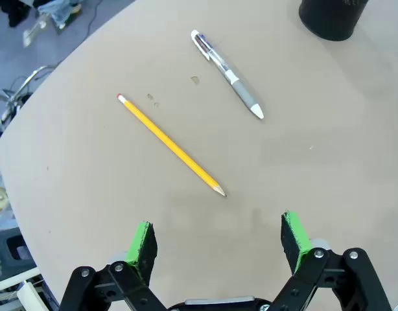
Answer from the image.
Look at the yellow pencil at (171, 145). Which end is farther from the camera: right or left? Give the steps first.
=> Ends: right (226, 195); left (118, 94)
Axis, left to right (right, down, forward): x=0.72, y=0.66, z=-0.23
Result: the left end
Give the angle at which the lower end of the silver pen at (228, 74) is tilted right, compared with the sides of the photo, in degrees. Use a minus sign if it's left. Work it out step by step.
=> Ends: lower (262, 118); upper (191, 31)
Result: 40
